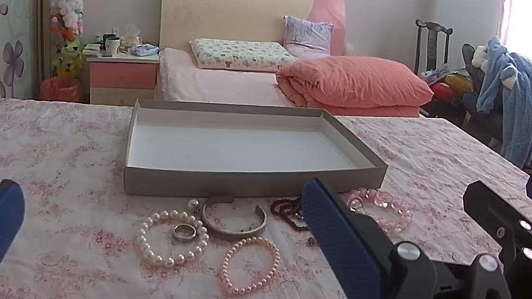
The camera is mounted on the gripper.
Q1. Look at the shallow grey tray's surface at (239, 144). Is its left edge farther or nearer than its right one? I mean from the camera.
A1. Nearer.

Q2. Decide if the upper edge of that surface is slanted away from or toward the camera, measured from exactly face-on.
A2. Away from the camera.

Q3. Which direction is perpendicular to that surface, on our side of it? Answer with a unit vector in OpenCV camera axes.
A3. x=0.19, y=-0.87, z=-0.46

